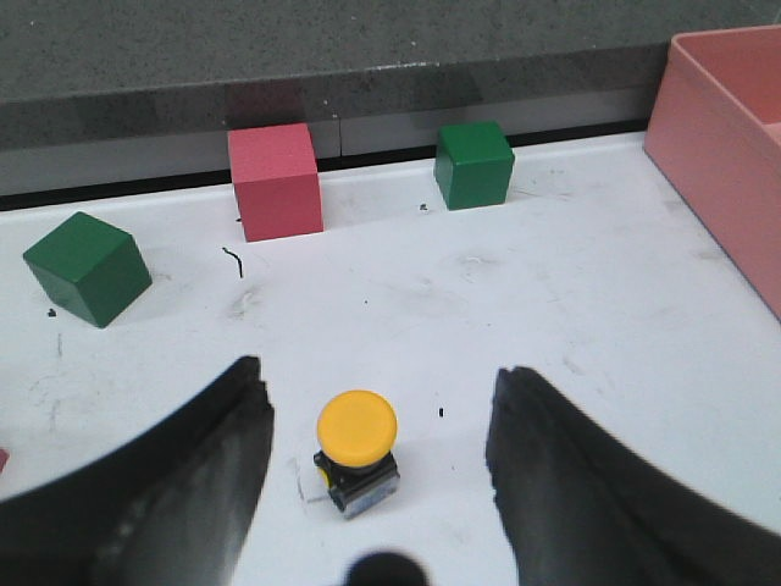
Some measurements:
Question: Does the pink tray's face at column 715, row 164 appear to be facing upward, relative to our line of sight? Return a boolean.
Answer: false

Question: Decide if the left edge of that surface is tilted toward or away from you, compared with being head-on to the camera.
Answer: away

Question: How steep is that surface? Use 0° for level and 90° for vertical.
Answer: 85 degrees

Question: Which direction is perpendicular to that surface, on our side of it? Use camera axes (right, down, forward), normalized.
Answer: x=-0.97, y=0.22, z=-0.10

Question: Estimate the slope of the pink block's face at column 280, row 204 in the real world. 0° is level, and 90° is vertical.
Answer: 89 degrees

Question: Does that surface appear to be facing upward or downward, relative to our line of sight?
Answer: down

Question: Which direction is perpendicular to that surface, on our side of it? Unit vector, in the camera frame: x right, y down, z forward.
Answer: x=0.22, y=0.78, z=-0.59

